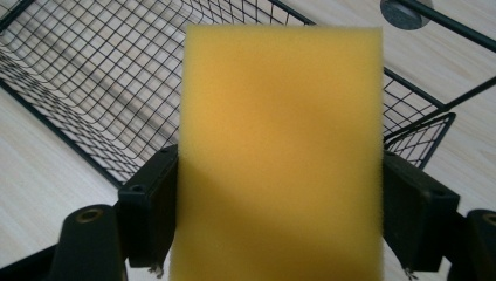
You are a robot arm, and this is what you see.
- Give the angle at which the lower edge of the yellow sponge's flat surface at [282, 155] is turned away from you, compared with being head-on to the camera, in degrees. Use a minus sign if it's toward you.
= 0
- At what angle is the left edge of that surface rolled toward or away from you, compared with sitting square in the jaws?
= Away by 2 degrees
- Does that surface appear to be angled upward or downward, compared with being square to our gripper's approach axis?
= Up
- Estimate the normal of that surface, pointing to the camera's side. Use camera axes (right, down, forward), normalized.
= (-0.02, -0.06, -1.00)
